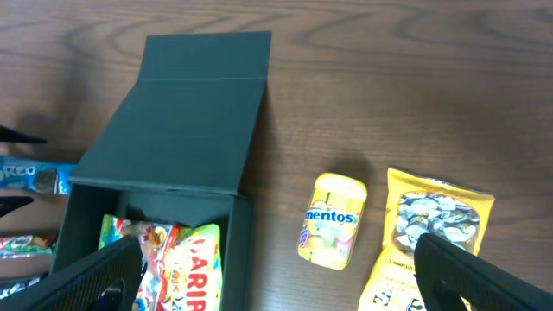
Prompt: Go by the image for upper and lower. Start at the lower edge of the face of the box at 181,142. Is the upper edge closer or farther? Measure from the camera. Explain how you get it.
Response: Normal (right, down, forward): x=-0.10, y=-0.62, z=-0.78
Result: farther

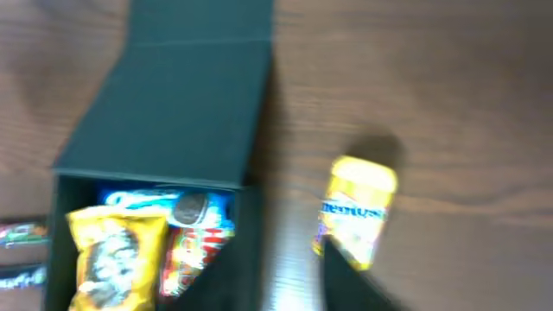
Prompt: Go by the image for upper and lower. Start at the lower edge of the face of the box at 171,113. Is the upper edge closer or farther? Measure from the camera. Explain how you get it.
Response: Normal (right, down, forward): x=-0.16, y=-0.49, z=-0.86
Result: farther

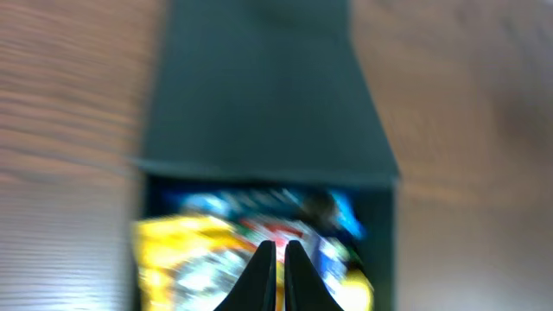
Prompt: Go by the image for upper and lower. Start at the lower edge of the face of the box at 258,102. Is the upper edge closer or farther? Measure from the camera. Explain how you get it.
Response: Normal (right, down, forward): x=0.30, y=-0.52, z=-0.80
Result: farther

